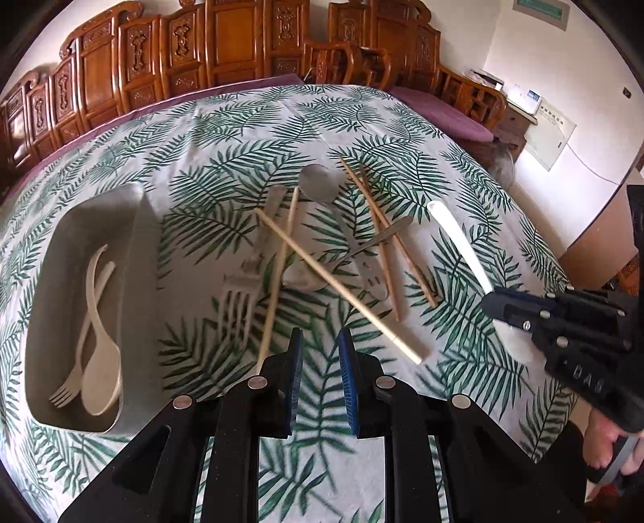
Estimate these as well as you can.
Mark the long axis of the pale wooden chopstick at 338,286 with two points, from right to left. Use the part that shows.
420,362 and 254,209
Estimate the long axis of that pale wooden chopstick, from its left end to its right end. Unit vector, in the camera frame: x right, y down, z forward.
(0.70, 0.63, -0.33)
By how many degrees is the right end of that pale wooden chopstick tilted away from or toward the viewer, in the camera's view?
16 degrees toward
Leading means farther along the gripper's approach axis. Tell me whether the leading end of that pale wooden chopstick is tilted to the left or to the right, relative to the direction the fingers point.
left
